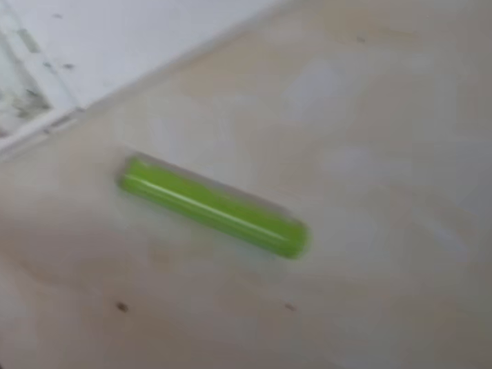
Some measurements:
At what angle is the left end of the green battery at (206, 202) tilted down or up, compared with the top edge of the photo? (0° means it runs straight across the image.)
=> 23 deg up.
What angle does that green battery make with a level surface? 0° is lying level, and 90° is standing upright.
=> 0 deg.
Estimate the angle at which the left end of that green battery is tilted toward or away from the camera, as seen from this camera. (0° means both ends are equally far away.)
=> 15 deg toward the camera.
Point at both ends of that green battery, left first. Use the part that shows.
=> (124, 167) and (306, 245)
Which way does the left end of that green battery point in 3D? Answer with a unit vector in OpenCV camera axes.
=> x=-0.88, y=-0.37, z=-0.29
